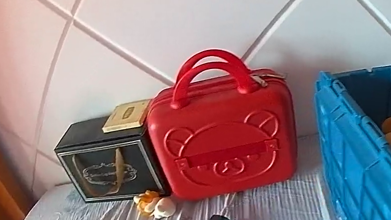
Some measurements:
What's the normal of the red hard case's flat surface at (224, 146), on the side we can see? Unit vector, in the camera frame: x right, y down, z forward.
(-0.06, 0.46, -0.89)
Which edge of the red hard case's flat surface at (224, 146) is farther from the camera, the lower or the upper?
The lower edge
